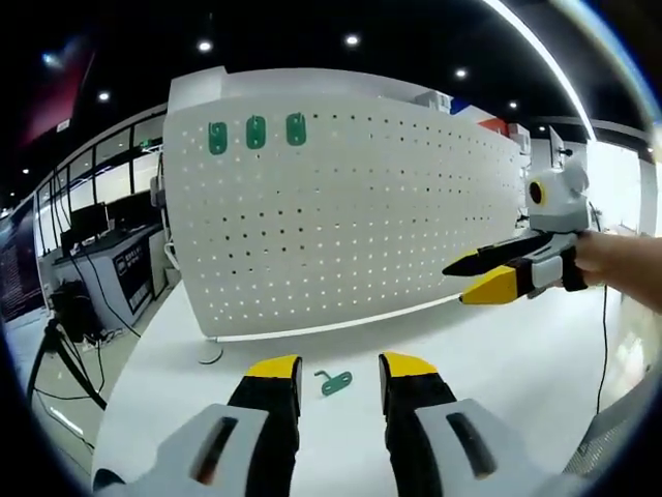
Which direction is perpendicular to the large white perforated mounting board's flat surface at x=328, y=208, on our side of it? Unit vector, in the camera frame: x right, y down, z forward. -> [0.23, 0.31, -0.92]
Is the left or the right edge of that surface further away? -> The right edge.
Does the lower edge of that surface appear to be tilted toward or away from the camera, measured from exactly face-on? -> Away from the camera.
